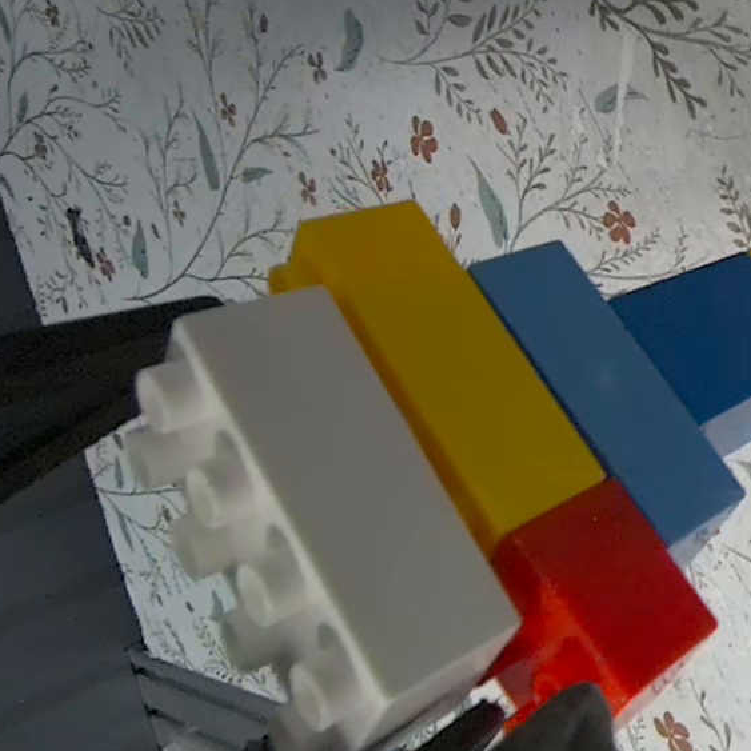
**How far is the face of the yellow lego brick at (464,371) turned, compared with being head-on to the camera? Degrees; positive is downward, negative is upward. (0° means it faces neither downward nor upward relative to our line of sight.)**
-29

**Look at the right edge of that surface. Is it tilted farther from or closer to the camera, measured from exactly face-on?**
Farther.

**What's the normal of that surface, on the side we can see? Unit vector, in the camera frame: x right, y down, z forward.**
x=0.17, y=-0.46, z=-0.87

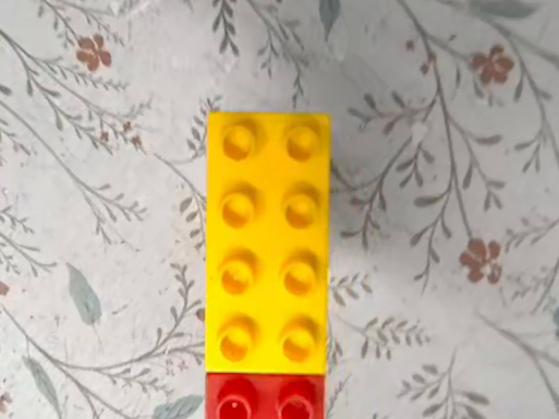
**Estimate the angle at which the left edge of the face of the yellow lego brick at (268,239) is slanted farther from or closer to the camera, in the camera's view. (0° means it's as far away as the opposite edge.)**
4 degrees closer.

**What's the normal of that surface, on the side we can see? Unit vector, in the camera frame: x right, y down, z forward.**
x=0.08, y=0.12, z=-0.99

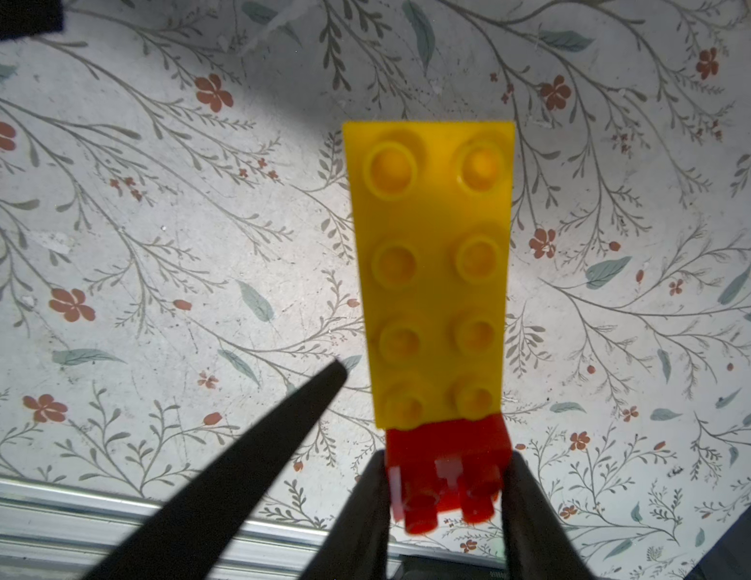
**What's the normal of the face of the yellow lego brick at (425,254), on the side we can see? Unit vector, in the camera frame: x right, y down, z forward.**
x=0.07, y=0.34, z=-0.94

